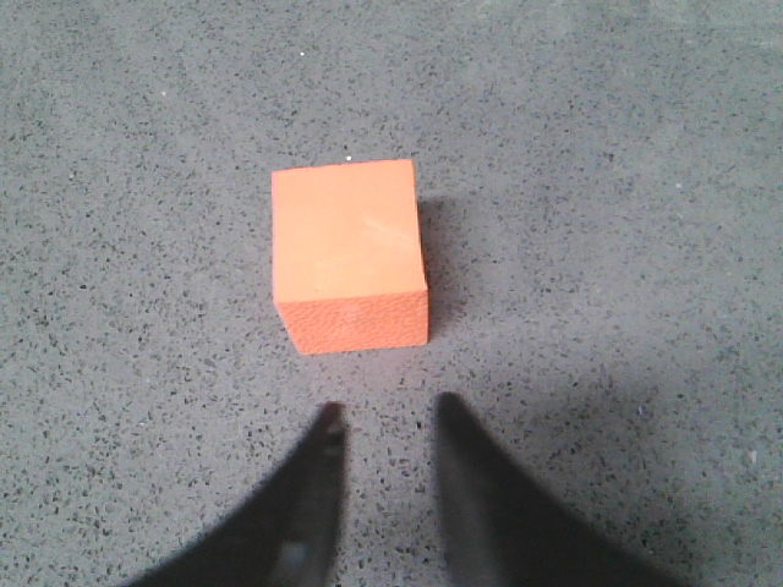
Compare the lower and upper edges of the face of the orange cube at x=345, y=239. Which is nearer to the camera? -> The lower edge
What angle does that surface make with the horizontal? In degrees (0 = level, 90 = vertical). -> 1°
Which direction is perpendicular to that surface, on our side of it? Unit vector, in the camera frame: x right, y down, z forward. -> [-0.04, -0.43, -0.90]
